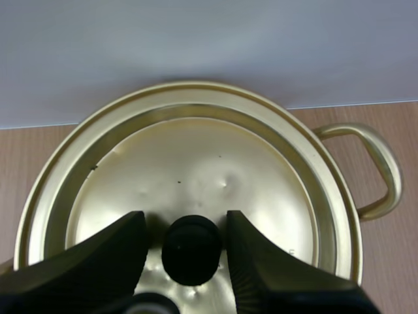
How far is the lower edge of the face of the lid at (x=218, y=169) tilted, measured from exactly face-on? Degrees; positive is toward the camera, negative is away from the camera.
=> 6
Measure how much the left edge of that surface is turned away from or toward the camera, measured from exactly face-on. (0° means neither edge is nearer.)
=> Toward by 2 deg.
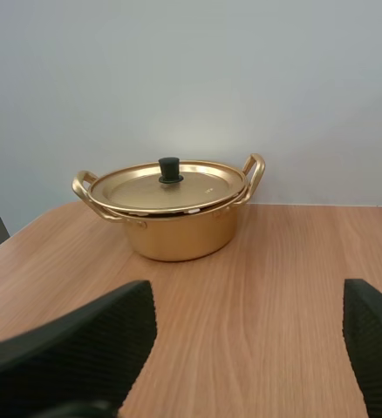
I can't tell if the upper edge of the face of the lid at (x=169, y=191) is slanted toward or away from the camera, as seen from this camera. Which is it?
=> Away.
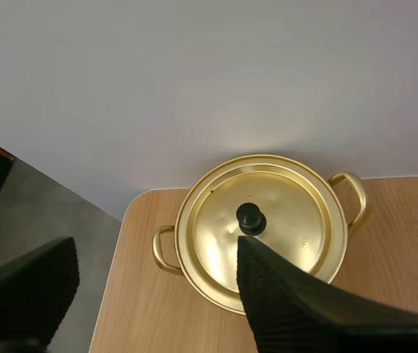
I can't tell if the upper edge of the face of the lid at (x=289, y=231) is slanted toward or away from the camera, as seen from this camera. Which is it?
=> Away.
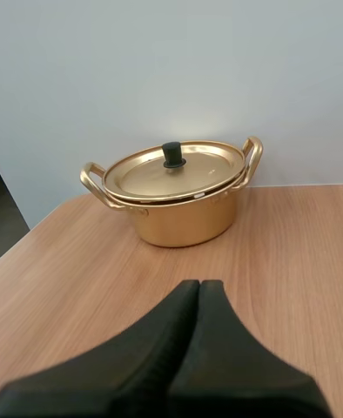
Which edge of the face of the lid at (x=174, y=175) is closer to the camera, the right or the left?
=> Right.
